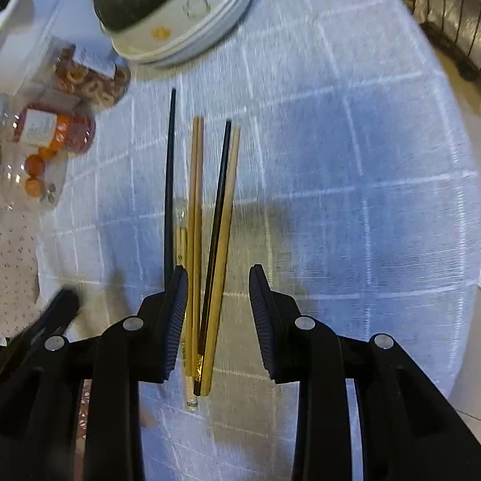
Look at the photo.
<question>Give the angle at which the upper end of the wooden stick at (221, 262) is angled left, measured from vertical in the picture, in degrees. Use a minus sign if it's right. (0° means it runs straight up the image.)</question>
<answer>-7</answer>
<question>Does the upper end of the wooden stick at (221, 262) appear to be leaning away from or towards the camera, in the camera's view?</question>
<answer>towards</answer>
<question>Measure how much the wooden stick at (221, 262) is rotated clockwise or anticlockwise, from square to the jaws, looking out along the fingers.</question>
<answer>7 degrees clockwise</answer>
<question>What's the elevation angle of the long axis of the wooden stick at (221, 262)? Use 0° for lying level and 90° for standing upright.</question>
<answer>1 degree</answer>
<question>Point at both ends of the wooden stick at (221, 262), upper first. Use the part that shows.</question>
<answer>(236, 126) and (204, 396)</answer>
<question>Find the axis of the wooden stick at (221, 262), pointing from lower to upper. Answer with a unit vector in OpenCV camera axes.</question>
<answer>x=0.12, y=-0.99, z=-0.12</answer>
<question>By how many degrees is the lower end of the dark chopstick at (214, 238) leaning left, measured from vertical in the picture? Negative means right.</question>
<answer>7</answer>
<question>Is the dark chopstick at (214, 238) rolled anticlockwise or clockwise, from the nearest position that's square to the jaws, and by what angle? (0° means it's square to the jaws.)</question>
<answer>7 degrees clockwise</answer>
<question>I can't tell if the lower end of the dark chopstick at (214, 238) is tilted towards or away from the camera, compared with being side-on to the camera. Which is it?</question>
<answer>away</answer>
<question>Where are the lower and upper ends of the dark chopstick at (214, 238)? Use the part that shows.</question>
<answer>(199, 356) and (229, 119)</answer>
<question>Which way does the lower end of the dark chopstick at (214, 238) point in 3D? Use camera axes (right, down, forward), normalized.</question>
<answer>x=-0.13, y=0.98, z=0.12</answer>
